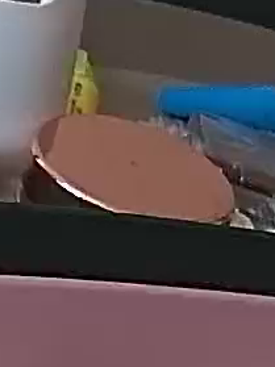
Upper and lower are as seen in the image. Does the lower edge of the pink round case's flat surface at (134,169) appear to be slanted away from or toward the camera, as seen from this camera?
toward

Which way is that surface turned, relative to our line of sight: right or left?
right

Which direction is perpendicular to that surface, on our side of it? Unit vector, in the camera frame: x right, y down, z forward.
x=0.30, y=-0.83, z=-0.47

